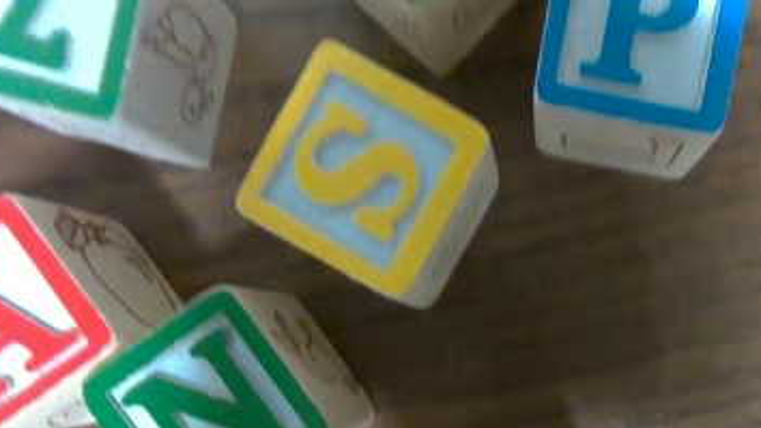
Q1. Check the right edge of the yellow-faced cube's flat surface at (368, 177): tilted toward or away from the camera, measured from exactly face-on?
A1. Toward

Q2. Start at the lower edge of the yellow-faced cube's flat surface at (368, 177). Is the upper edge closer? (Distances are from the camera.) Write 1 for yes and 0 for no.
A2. 0

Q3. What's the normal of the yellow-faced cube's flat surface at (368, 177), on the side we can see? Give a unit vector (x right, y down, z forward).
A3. (-0.22, -0.17, -0.96)

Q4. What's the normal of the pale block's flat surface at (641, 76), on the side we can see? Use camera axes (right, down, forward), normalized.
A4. (-0.24, -0.11, -0.96)

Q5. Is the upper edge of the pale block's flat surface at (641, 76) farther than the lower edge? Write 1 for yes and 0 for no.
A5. 1

